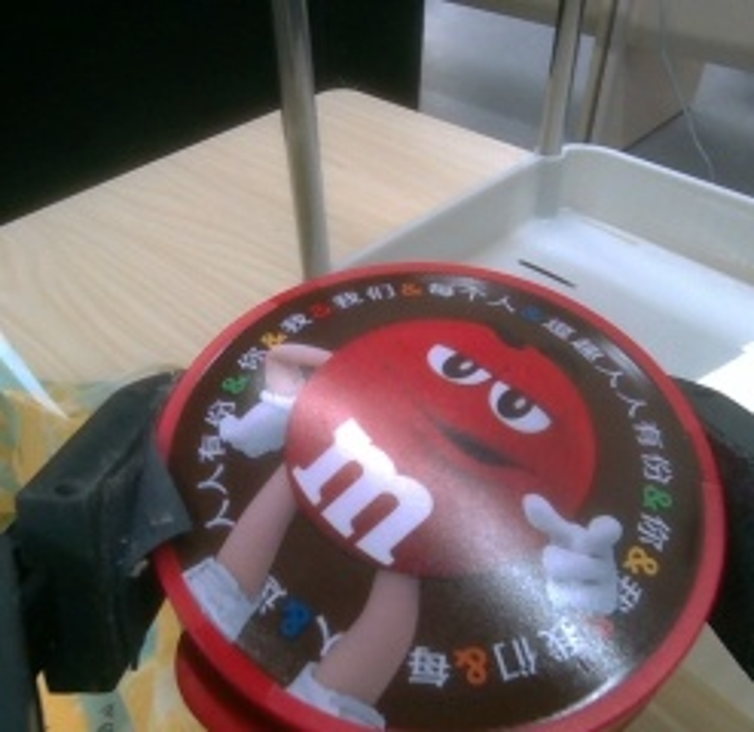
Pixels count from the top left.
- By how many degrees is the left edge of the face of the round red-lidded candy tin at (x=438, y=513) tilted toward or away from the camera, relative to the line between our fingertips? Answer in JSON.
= {"direction": "none", "degrees": 0}
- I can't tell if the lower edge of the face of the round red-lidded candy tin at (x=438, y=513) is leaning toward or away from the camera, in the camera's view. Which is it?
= Toward.
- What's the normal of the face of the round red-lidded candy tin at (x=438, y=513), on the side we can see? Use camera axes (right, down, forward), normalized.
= (0.04, -0.62, -0.79)
